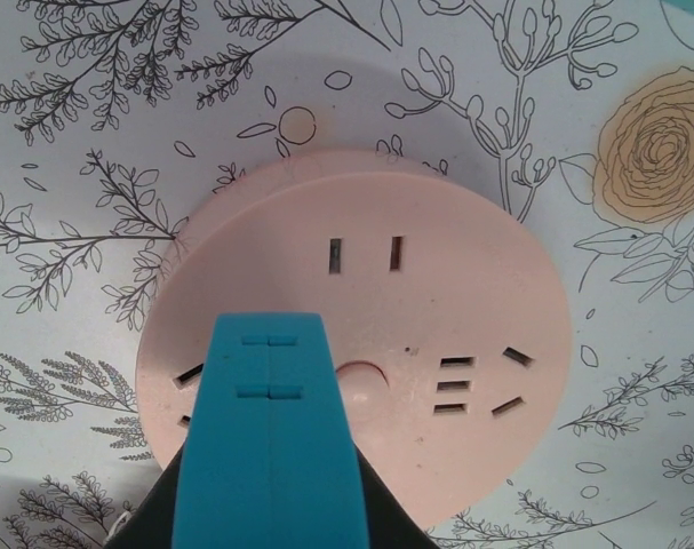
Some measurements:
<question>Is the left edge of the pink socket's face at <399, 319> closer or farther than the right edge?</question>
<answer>closer</answer>
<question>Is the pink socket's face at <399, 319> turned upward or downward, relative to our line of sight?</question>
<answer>downward</answer>
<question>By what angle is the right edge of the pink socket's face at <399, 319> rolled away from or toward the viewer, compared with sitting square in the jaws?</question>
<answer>away from the viewer by 3 deg</answer>
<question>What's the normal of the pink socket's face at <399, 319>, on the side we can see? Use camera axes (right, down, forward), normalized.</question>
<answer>(0.21, 0.41, -0.89)</answer>
